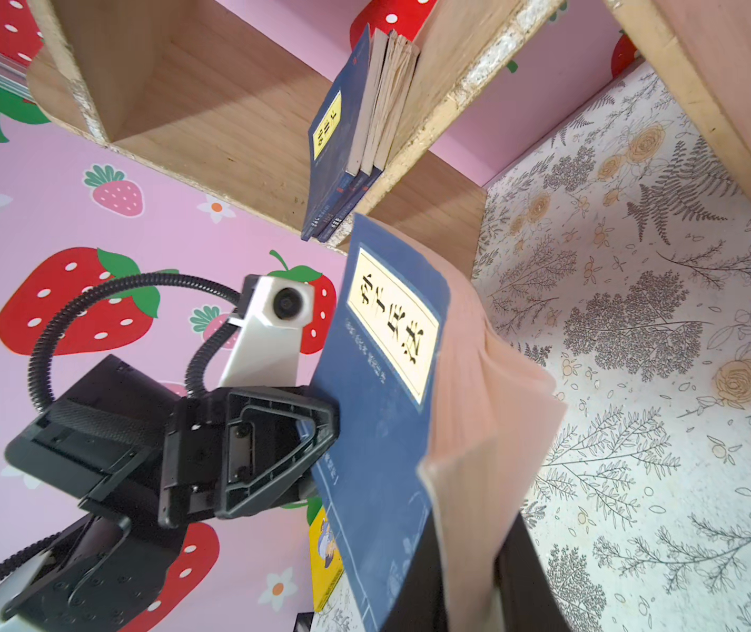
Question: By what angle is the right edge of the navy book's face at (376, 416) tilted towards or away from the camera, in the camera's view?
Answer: 64° towards

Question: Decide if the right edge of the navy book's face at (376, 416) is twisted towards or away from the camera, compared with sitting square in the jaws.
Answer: towards

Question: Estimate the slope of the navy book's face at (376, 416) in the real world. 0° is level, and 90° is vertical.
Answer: 15°

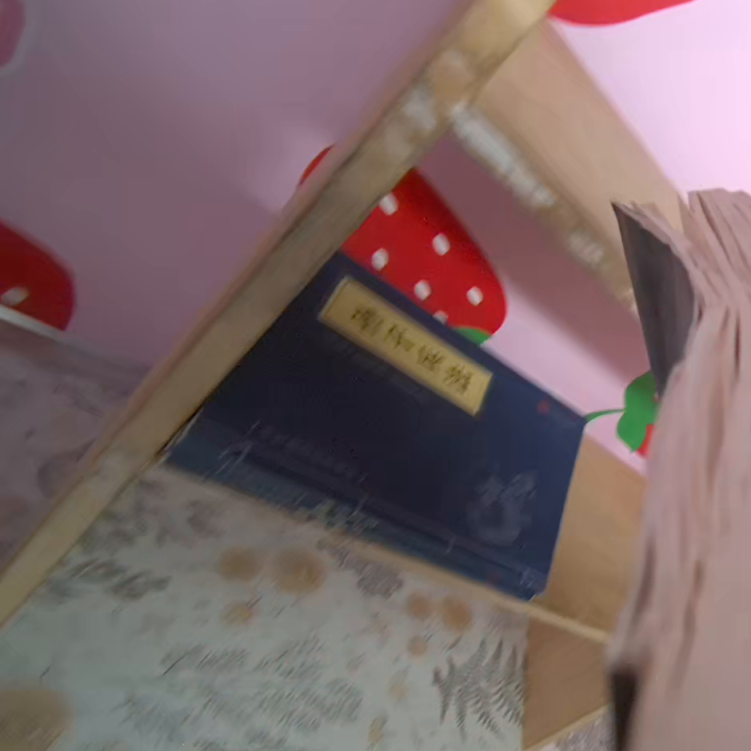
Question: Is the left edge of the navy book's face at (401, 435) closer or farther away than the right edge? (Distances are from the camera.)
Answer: closer

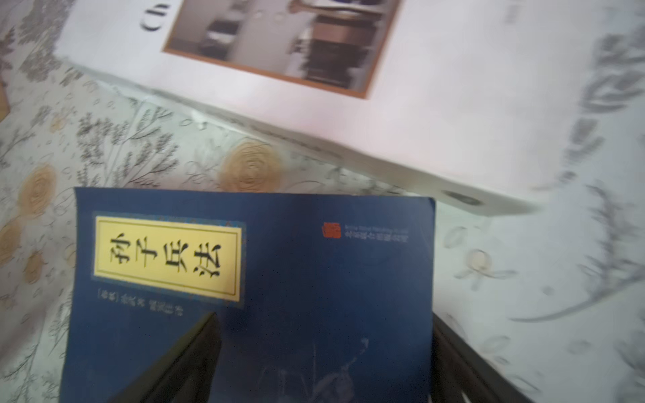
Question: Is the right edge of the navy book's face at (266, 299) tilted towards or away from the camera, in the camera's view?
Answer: towards

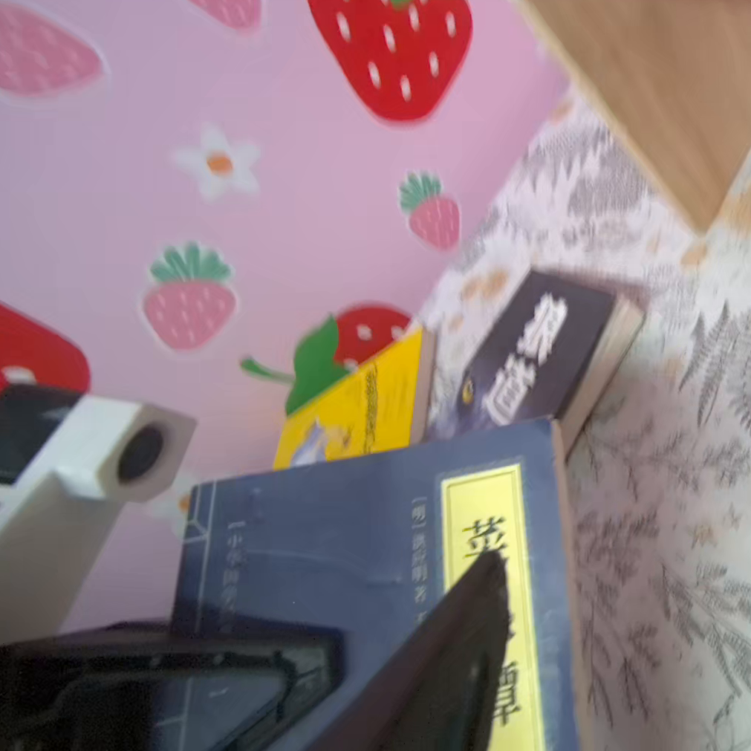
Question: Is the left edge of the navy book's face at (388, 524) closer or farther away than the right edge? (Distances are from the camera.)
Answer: farther away

